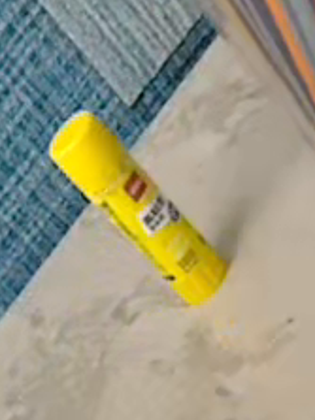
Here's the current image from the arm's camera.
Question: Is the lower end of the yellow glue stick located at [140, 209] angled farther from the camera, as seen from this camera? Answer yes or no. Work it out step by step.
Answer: Ends: lower [215, 292]; upper [64, 125]
Axis, upper to lower (right, down, forward): (0.62, 0.63, 0.46)
Result: yes

